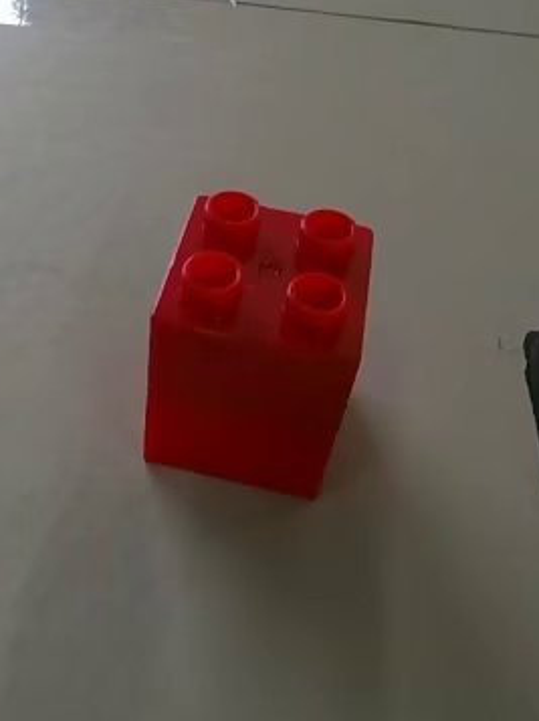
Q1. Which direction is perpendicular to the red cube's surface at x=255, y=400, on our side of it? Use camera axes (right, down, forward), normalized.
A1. [-0.11, 0.64, -0.76]

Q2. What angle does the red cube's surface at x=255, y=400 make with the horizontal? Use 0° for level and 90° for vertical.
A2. 81°

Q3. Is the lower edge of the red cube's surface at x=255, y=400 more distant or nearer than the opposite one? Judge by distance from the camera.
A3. more distant

